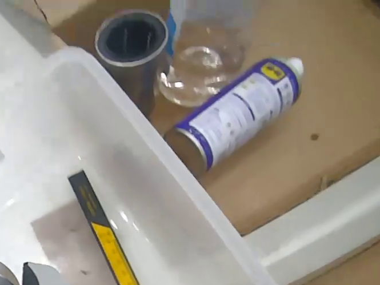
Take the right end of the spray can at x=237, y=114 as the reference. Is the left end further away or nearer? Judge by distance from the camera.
nearer
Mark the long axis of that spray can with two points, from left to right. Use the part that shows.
x=182, y=160 and x=300, y=60
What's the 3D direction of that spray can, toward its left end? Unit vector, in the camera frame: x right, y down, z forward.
(-0.66, 0.57, -0.49)
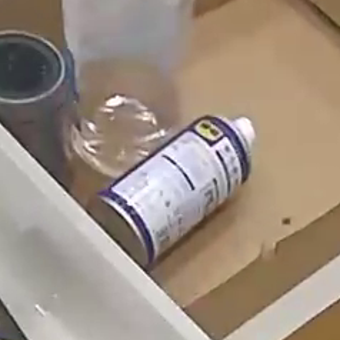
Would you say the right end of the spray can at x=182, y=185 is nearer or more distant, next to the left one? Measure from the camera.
more distant
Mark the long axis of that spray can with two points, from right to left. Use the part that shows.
x=253, y=124 and x=115, y=243
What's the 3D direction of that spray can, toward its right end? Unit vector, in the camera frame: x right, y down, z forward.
(0.67, -0.52, 0.53)
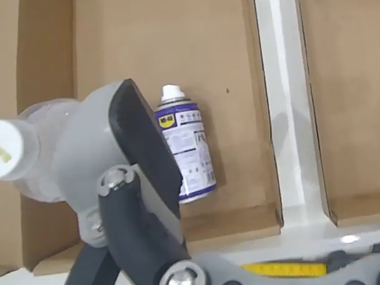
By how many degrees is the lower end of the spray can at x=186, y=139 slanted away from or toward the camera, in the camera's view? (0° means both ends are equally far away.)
6° toward
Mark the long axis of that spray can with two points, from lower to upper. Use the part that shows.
x=206, y=195 and x=168, y=84
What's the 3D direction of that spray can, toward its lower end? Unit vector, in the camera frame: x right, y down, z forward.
(0.34, 0.94, -0.08)
